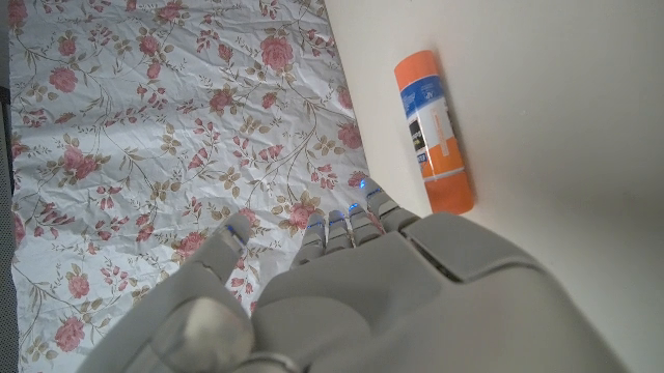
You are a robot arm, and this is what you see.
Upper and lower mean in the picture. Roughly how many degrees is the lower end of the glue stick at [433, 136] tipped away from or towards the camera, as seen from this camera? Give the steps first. Ends: lower [453, 215]; upper [412, 55]
Axis, upper to lower (right, down, forward): x=0.27, y=0.96, z=-0.01
Result: 4 degrees towards the camera.
